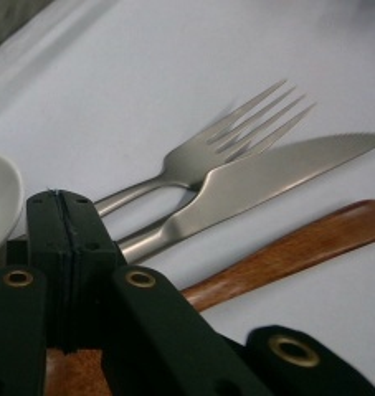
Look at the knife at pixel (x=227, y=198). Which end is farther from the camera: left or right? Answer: right
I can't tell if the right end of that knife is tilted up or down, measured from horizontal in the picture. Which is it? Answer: up
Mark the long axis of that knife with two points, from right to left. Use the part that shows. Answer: (x=366, y=126) and (x=123, y=252)
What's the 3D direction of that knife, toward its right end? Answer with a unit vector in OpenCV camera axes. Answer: x=0.72, y=-0.40, z=0.57
